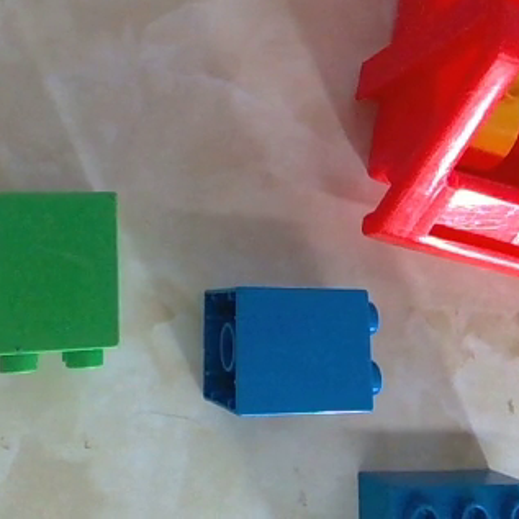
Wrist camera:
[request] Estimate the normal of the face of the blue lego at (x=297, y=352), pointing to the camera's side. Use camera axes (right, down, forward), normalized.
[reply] (0.33, -0.08, -0.94)
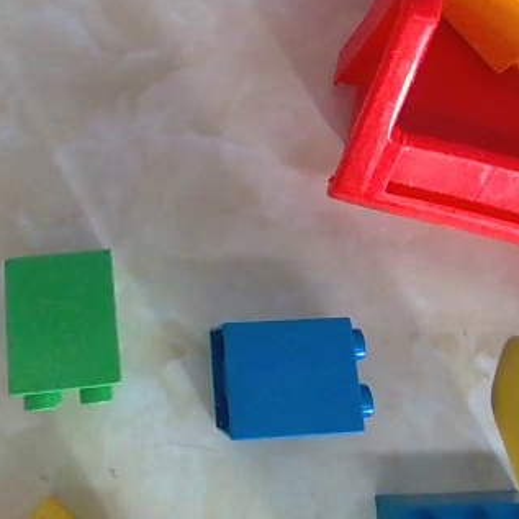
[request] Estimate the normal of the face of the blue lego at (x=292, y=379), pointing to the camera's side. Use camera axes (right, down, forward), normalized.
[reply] (0.19, -0.16, -0.97)
